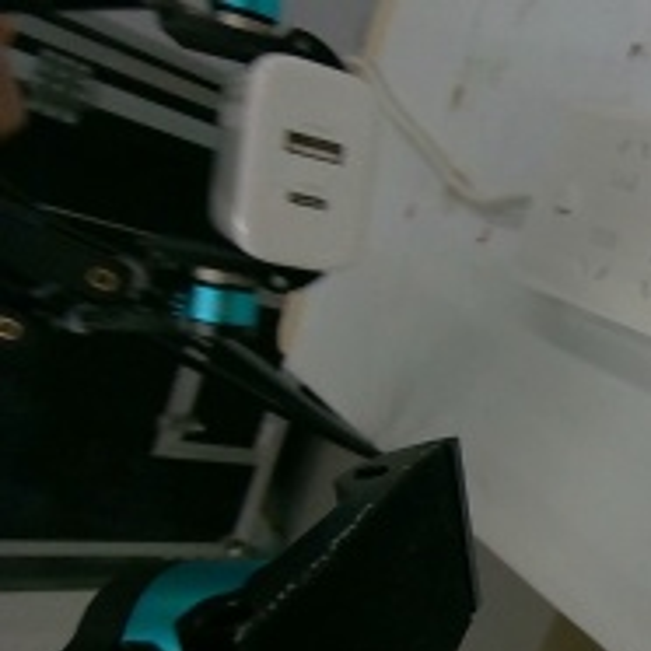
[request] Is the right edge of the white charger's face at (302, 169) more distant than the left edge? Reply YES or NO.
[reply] YES
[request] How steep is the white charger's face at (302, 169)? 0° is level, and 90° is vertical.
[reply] 80 degrees
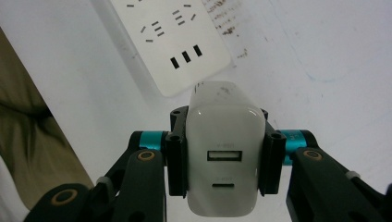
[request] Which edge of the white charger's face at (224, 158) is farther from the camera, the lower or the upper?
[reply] Lower
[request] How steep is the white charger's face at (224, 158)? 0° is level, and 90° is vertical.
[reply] 13 degrees
